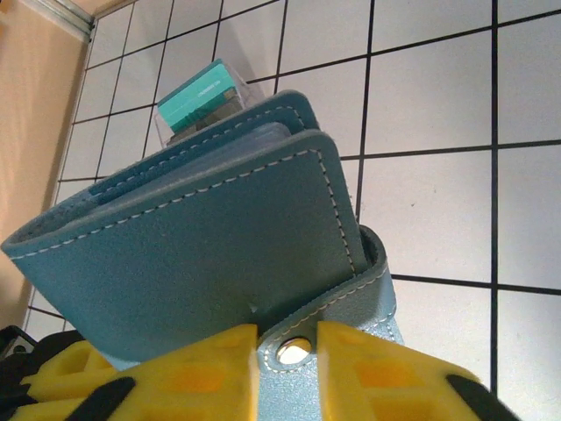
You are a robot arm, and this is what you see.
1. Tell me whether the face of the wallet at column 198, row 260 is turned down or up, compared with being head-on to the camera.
Down
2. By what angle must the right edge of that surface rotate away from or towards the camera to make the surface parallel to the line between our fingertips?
Turn it 5° towards the camera
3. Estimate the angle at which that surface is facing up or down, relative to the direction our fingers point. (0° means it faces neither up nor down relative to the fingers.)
3° down
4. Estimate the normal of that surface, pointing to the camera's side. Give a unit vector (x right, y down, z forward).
[0.08, 0.48, -0.87]
